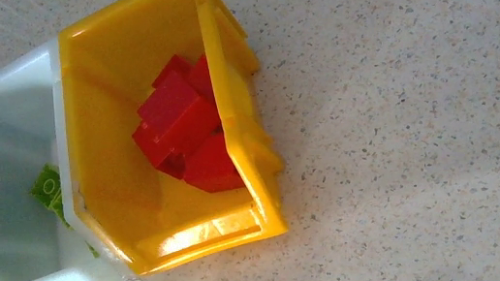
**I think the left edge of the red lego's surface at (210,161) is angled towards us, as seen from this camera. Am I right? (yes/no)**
no

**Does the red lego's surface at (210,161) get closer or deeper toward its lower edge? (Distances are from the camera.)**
closer

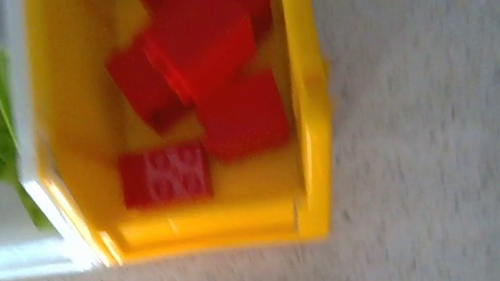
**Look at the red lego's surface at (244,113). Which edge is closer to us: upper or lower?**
lower

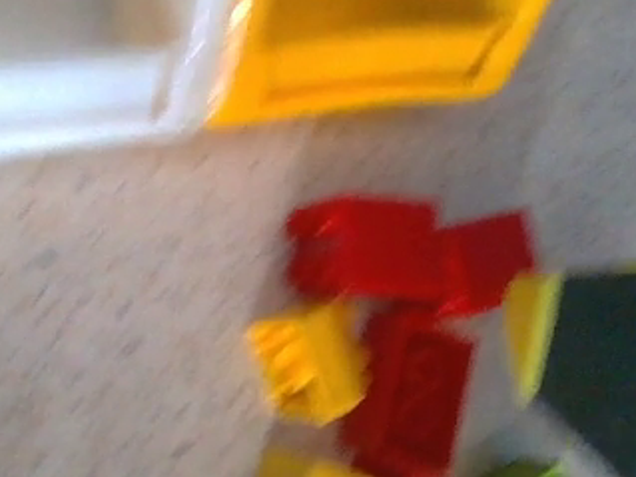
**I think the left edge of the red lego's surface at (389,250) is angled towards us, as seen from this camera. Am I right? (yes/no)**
yes

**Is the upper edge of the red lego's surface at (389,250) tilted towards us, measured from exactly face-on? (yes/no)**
no

